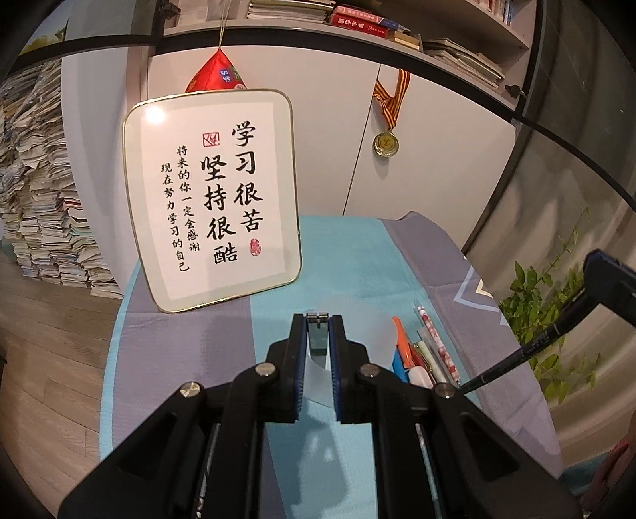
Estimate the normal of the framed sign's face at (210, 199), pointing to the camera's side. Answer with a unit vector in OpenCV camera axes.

x=0.48, y=0.29, z=-0.83

